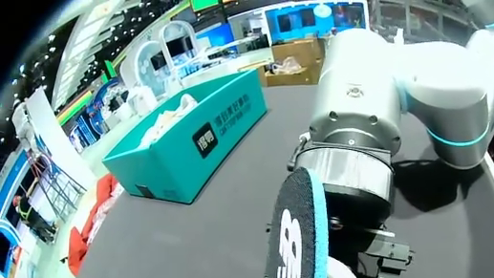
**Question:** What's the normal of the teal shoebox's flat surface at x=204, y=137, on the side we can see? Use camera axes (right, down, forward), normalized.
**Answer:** [0.83, 0.00, -0.56]

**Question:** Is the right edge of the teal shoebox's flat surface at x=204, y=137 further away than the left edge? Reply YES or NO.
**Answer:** YES

